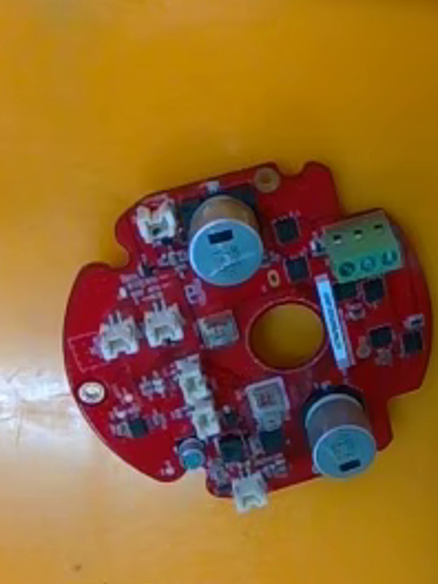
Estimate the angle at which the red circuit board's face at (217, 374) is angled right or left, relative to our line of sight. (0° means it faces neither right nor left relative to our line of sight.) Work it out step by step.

Normal (right, down, forward): (0.06, 0.44, -0.89)
Result: right by 4°

